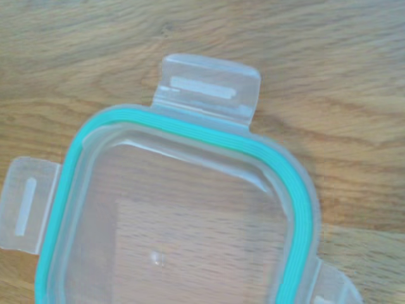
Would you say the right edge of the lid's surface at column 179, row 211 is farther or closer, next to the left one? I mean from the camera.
closer

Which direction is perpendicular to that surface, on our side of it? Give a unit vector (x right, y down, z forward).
(-0.42, -0.05, -0.91)

